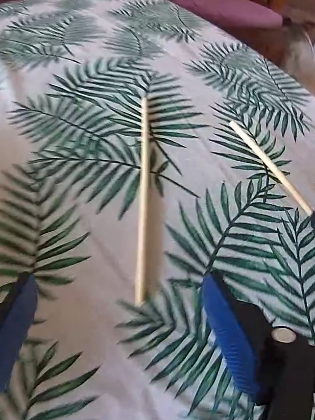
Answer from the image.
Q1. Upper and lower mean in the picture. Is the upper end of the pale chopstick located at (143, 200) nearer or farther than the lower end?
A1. farther

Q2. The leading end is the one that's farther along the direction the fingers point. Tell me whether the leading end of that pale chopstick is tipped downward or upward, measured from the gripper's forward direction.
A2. up

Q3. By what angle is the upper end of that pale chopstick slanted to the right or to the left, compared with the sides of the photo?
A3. right by 2°

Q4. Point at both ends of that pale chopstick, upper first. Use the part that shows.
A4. (145, 96) and (139, 305)

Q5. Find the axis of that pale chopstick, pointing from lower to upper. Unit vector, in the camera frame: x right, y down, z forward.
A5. [0.00, -0.83, 0.56]

